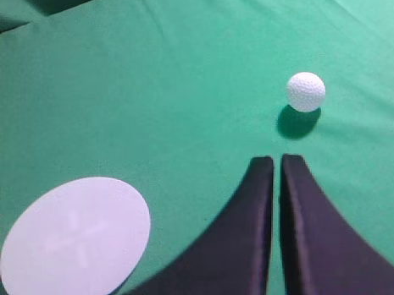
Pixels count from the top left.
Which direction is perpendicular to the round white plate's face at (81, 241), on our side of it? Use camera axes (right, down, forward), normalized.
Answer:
x=-0.17, y=-0.60, z=-0.78
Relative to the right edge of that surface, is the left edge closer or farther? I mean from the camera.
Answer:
farther
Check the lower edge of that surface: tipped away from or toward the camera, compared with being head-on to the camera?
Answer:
toward
